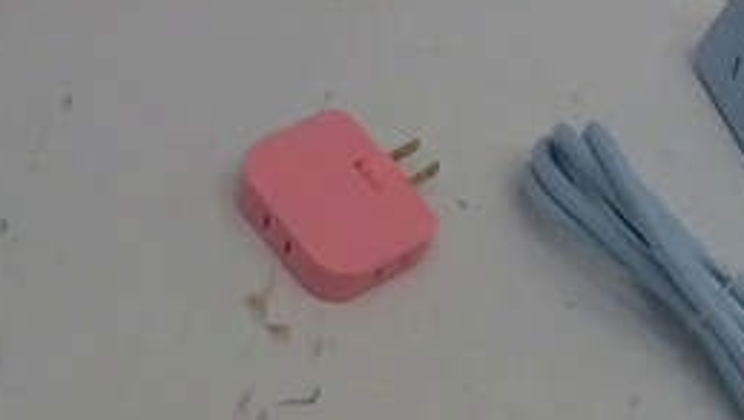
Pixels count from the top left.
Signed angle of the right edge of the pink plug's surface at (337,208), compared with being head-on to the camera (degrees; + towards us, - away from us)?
-17
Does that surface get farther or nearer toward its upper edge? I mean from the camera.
Farther.
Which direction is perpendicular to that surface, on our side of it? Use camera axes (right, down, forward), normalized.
[0.25, -0.64, -0.73]
